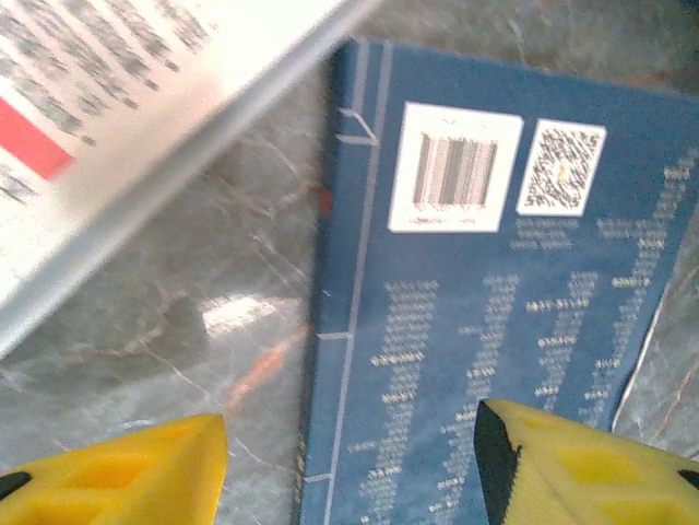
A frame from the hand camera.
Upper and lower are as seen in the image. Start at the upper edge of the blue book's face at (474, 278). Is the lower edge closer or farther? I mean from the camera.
farther
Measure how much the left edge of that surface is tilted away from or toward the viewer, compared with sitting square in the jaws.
21 degrees toward the viewer
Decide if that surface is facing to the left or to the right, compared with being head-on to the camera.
to the right
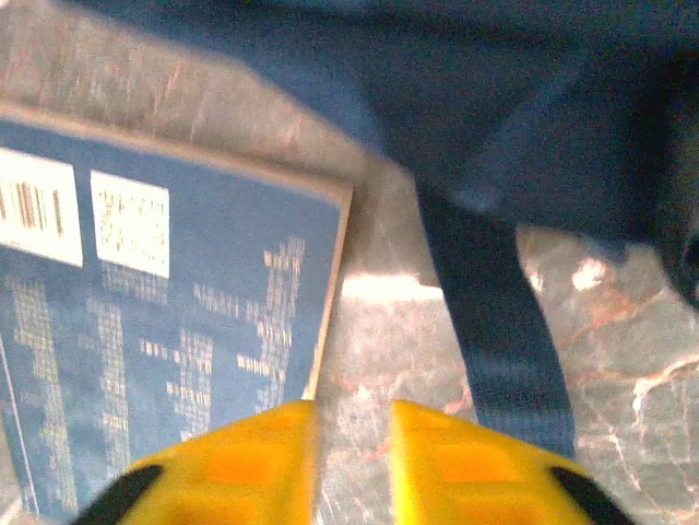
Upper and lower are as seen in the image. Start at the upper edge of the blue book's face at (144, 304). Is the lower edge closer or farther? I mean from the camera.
farther
